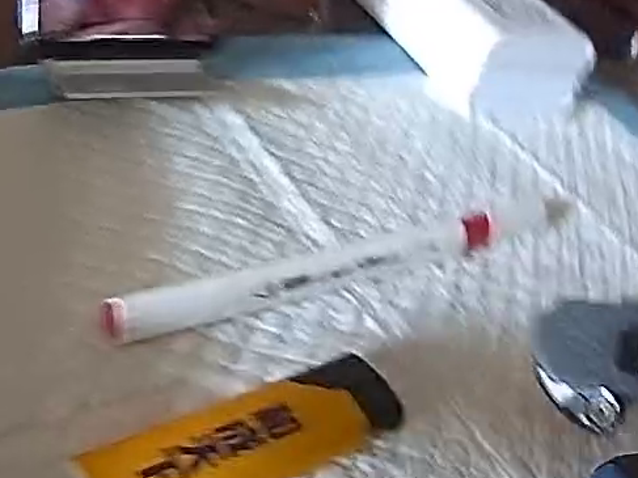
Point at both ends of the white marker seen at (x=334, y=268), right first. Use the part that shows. (x=563, y=205) and (x=103, y=328)
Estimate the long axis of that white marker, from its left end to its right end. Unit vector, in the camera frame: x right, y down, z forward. (0.79, -0.19, 0.58)
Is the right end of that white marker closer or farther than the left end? Farther.
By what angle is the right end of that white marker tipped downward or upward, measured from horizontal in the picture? 15° up.
